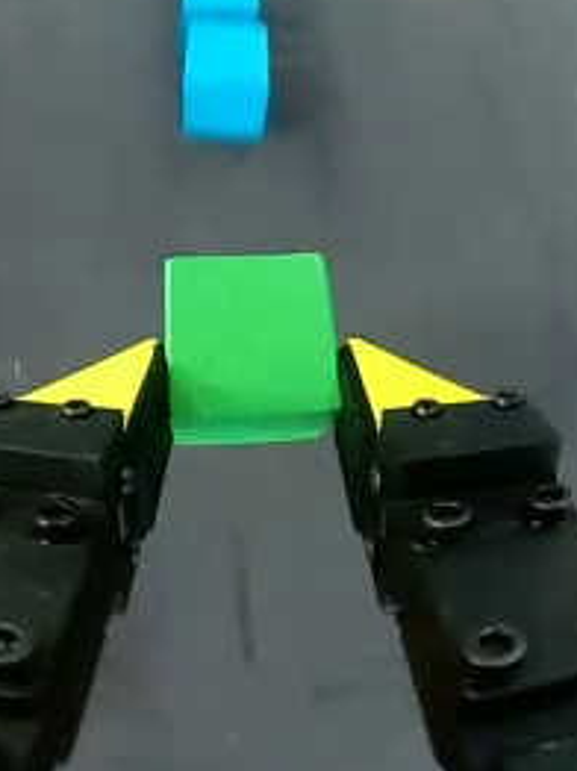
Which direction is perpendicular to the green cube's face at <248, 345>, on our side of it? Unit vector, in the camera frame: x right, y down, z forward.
x=0.07, y=-0.17, z=-0.98

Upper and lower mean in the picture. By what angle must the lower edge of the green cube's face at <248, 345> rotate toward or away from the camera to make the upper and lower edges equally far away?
turn it away from the camera by 13 degrees

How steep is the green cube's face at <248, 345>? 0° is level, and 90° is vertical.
6 degrees

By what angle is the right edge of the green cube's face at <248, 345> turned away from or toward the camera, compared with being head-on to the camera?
away by 1 degree

